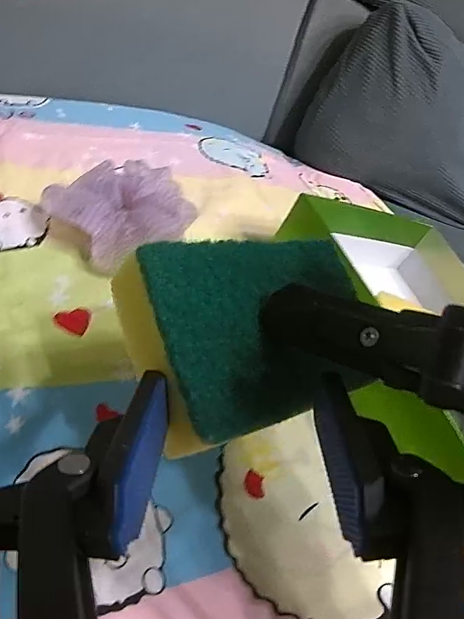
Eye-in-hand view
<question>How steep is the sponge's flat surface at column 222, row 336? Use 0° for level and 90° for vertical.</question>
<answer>21 degrees.</answer>
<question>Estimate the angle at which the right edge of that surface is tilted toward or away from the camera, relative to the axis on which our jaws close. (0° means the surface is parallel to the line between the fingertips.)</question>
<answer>Away by 28 degrees.</answer>
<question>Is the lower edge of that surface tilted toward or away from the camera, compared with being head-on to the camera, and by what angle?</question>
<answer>Toward by 20 degrees.</answer>
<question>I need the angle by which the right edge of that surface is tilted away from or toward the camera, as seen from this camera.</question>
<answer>Away by 27 degrees.</answer>
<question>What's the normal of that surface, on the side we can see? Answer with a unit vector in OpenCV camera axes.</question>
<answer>(0.45, -0.36, -0.82)</answer>
